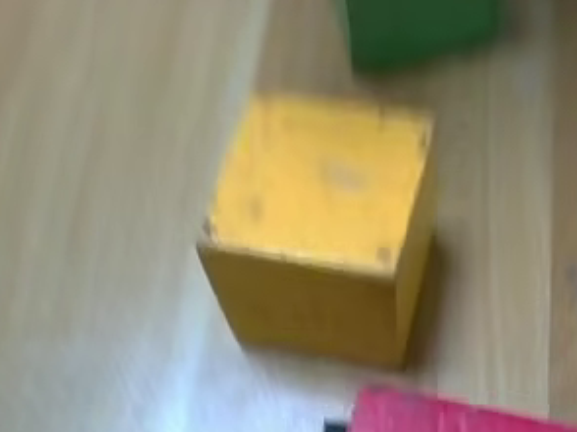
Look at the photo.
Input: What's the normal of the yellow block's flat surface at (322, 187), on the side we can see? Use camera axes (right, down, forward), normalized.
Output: (-0.12, -0.61, -0.78)
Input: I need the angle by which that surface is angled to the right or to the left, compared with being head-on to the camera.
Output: left by 6°
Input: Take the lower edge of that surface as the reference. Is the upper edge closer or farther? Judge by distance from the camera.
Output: farther
